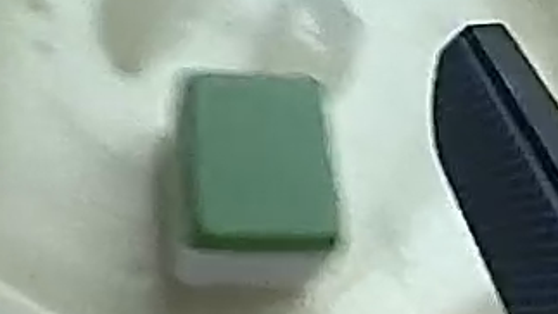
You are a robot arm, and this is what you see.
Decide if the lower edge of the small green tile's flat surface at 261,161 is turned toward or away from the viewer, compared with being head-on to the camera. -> toward the viewer
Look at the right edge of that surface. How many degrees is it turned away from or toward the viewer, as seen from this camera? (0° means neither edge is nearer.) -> away from the viewer by 13 deg
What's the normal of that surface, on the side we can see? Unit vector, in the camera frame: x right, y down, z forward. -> (0.21, -0.49, -0.85)
